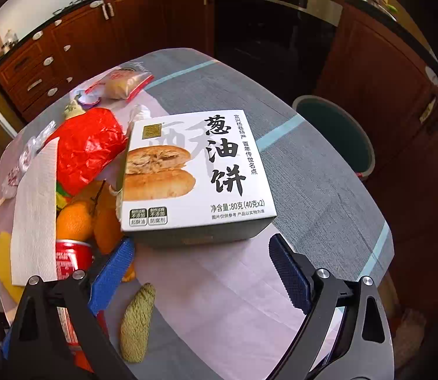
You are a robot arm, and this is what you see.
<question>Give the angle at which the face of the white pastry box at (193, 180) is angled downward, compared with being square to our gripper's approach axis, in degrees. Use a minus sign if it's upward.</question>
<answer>-40</answer>
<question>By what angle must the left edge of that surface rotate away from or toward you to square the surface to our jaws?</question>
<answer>Turn it 2° toward me.</answer>
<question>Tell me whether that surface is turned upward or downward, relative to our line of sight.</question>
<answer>Upward.</answer>
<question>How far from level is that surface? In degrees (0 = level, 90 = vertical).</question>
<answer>0°.</answer>
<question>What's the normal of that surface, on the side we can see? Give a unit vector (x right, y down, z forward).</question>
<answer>(0.06, -0.42, -0.91)</answer>
